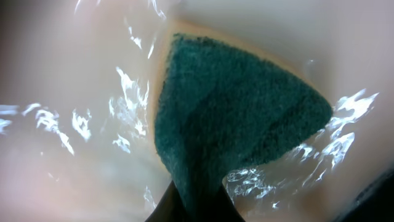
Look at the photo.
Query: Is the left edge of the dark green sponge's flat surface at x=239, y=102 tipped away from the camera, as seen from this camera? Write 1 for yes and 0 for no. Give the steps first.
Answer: Normal (right, down, forward): (0.17, 0.24, -0.96)
Result: 0
